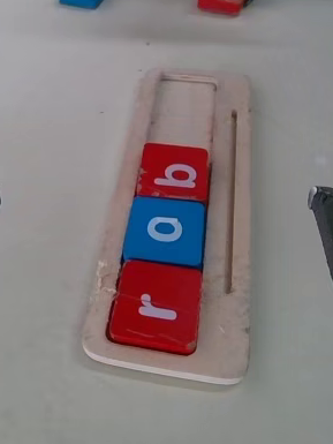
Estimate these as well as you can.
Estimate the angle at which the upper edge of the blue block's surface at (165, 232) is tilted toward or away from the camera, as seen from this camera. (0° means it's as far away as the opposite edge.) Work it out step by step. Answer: Normal (right, down, forward): x=0.02, y=-0.57, z=-0.82
Result: Away by 33°
